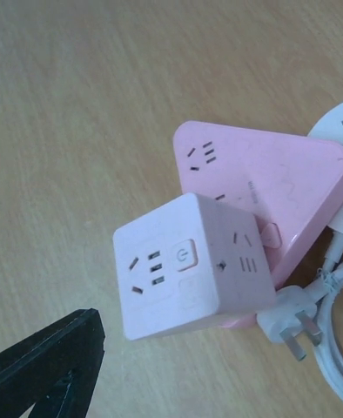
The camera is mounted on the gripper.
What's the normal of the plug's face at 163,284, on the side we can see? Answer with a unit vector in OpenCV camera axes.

[-0.65, -0.19, -0.73]

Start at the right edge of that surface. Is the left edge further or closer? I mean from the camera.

further

